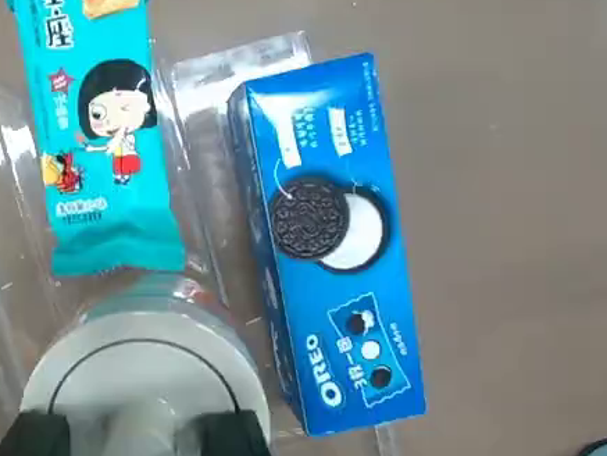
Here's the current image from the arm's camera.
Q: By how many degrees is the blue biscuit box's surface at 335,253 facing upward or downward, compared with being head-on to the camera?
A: 8° down
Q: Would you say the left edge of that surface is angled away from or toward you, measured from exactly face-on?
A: toward
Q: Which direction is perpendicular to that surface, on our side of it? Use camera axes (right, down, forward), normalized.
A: x=0.25, y=0.08, z=-0.96
